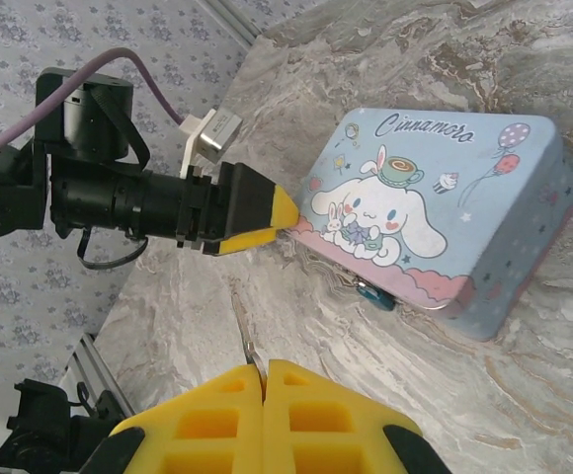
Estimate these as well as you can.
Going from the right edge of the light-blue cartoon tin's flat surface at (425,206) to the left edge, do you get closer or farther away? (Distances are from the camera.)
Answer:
farther away
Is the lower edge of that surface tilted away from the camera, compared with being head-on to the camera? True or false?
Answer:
false
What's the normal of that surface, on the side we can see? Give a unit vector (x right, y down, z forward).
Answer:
[-0.71, -0.35, -0.61]
